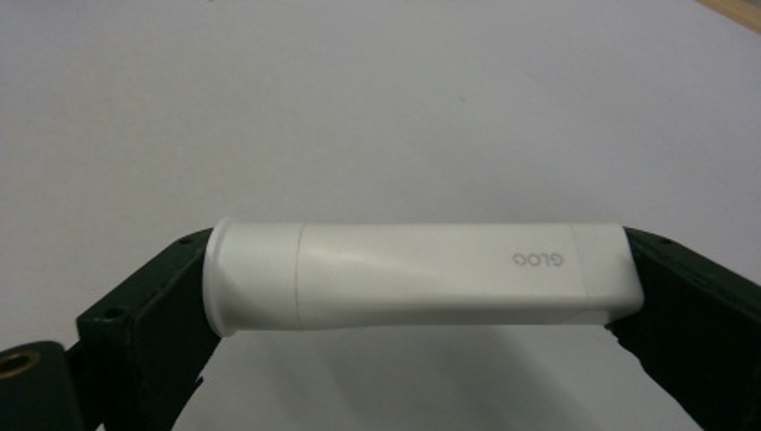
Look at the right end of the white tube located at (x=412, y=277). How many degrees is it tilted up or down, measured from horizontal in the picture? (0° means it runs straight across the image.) 0 degrees
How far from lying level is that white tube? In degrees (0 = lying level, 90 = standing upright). 5 degrees
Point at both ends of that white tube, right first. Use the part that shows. (x=639, y=275) and (x=204, y=277)
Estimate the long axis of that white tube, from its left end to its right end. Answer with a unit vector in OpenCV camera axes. [1.00, 0.00, 0.00]
